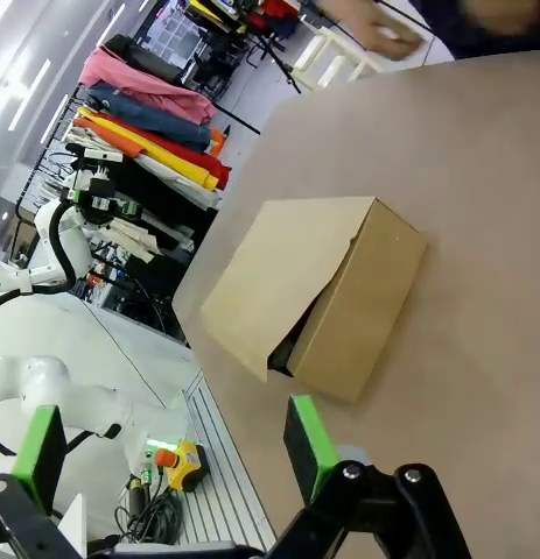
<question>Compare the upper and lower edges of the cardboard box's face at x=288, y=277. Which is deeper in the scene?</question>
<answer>the upper edge</answer>
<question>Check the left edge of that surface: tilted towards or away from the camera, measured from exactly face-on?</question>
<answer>away from the camera</answer>
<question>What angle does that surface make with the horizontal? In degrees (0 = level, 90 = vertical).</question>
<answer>1°</answer>
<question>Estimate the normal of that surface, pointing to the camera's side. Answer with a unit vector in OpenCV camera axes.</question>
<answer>x=-0.78, y=-0.44, z=-0.44</answer>
